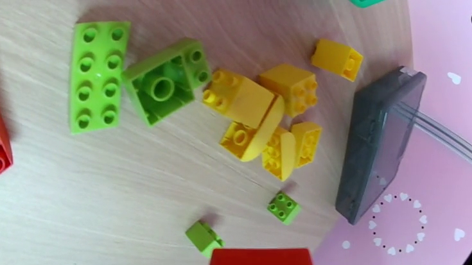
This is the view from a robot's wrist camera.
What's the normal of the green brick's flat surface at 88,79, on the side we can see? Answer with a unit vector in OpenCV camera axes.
x=0.59, y=0.39, z=-0.71
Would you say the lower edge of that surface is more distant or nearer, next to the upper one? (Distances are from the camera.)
more distant
